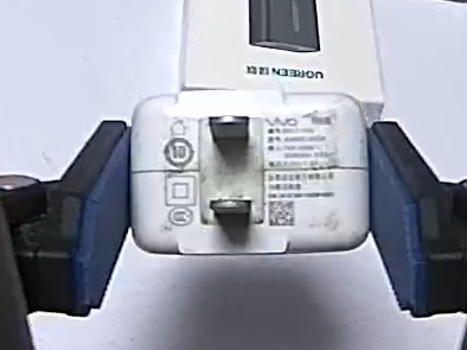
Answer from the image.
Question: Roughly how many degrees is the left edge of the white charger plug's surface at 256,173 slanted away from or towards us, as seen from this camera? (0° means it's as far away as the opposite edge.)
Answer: 2 degrees towards

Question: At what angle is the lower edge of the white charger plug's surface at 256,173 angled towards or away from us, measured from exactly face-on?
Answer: 1 degree towards

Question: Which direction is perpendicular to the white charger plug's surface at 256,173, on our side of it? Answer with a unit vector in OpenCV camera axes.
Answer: x=0.01, y=-0.02, z=-1.00

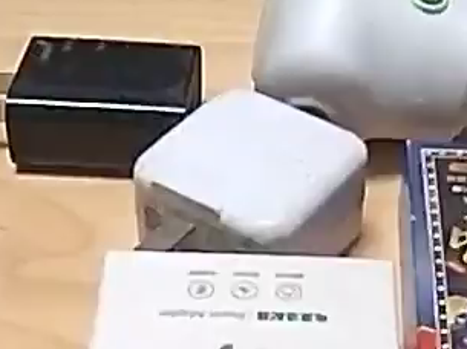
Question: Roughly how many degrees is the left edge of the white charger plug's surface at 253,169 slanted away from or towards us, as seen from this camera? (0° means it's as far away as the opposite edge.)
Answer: 4 degrees towards

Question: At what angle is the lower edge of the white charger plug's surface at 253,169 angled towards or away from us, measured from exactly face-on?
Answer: 47 degrees towards

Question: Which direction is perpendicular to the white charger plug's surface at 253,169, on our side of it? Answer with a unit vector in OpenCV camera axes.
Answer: x=0.03, y=-0.72, z=-0.69

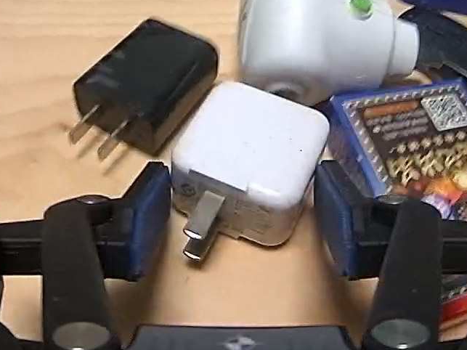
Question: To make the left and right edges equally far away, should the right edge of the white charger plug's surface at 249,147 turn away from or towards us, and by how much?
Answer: turn it 4 degrees towards us

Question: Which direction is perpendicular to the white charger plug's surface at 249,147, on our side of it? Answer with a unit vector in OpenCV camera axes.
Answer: x=0.04, y=-0.51, z=-0.86

